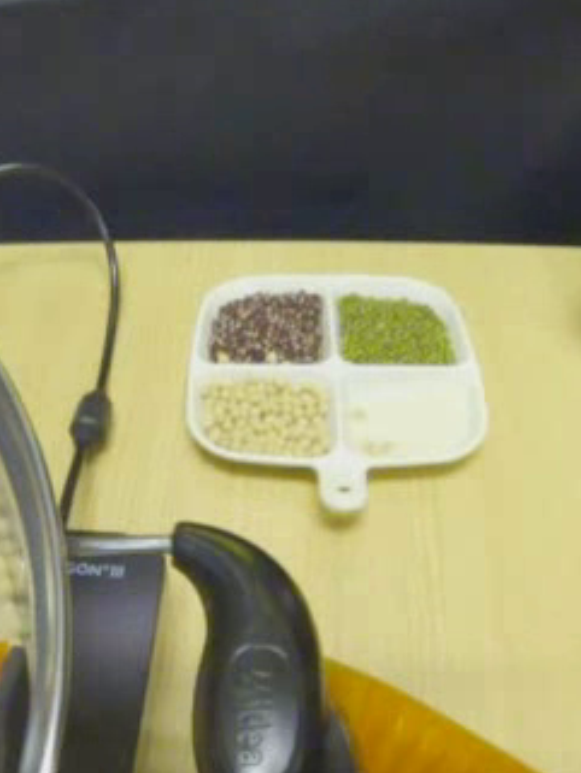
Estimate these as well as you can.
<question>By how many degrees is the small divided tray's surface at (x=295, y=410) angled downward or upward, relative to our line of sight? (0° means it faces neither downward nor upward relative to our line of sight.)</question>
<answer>43 deg up</answer>
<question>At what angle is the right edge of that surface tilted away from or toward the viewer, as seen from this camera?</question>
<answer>2 deg away</answer>
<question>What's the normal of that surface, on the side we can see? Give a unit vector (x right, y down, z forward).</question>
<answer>x=0.02, y=-0.70, z=-0.71</answer>
